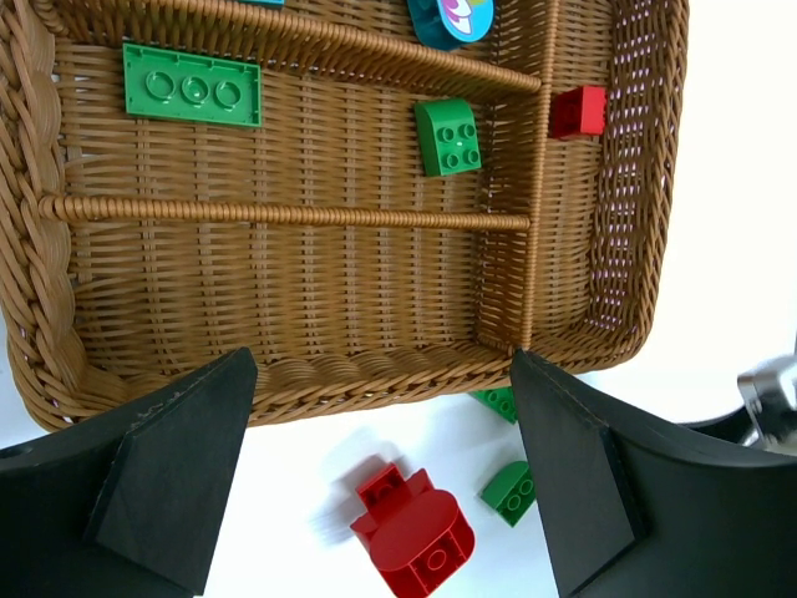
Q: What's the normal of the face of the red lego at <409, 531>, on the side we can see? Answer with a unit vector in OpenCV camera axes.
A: [-0.42, -0.84, -0.34]
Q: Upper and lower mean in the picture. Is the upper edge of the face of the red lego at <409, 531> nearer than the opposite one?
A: No.
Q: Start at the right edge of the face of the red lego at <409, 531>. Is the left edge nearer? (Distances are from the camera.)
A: No.
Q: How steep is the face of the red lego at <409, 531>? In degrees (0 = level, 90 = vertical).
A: 87°.
